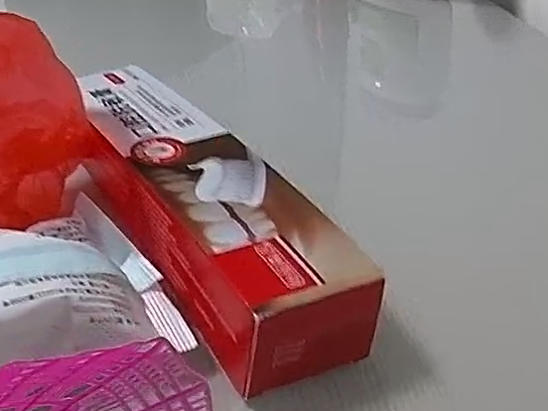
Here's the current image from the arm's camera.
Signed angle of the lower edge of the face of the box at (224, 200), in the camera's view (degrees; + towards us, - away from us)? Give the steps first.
Normal (right, down, forward): (0.08, -0.85, -0.53)
Result: 58
